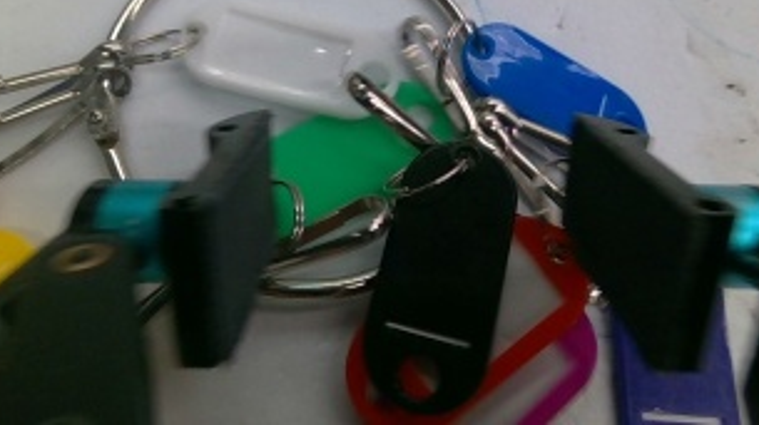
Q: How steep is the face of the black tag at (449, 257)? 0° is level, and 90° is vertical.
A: 14 degrees
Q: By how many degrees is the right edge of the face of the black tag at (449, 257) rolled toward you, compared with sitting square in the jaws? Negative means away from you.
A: 4
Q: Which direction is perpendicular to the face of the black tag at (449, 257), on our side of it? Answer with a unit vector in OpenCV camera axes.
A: x=-0.05, y=-0.08, z=-1.00
